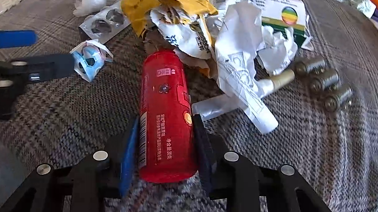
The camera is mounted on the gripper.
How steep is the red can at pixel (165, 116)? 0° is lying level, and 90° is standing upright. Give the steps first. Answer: Ends: upper (158, 50); lower (172, 182)
Axis, lower to upper (right, down, forward): [-0.16, -0.81, 0.56]
Up: [0.03, -0.58, -0.82]
Result: 0 degrees
